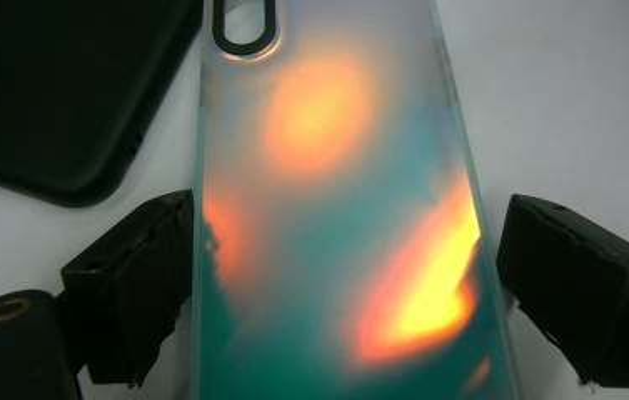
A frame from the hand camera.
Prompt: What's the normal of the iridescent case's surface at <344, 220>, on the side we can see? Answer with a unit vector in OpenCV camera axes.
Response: [0.00, -0.30, -0.96]

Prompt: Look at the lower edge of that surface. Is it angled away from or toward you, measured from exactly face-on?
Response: toward

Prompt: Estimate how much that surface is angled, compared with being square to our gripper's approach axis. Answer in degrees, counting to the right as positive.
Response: 0

